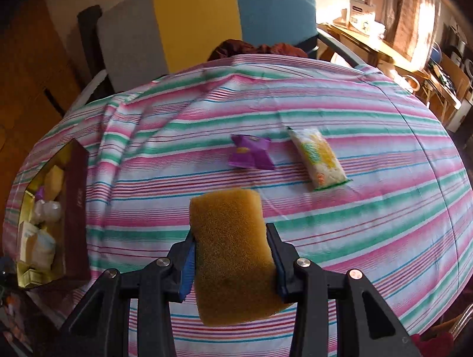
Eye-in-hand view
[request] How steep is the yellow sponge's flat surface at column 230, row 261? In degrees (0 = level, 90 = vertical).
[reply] 11 degrees
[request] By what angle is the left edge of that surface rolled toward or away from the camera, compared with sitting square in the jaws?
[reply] 12 degrees away
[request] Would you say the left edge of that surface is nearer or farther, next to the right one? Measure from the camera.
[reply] farther
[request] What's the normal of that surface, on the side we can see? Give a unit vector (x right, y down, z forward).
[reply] x=-0.18, y=-0.35, z=-0.92
